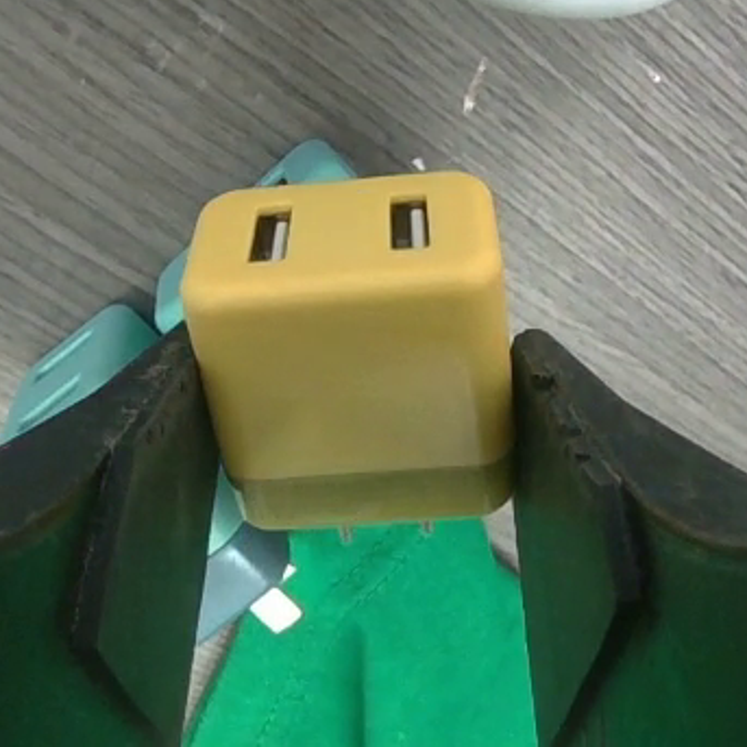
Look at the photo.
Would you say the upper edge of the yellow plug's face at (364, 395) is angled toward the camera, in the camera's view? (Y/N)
Y
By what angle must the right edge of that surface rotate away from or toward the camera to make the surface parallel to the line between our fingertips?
Turn it 2° away from the camera.
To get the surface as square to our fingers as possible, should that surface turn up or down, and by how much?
Turn it 18° down.
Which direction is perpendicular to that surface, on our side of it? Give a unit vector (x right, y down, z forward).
(-0.04, 0.64, -0.76)
